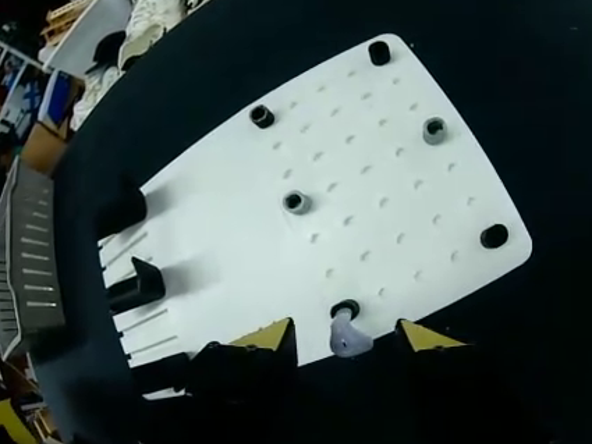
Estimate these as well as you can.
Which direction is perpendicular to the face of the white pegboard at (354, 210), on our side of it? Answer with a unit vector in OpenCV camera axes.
(-0.38, -0.12, -0.92)
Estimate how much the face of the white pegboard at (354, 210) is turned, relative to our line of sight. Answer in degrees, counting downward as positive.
-9
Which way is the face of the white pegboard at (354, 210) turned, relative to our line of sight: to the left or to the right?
To the left
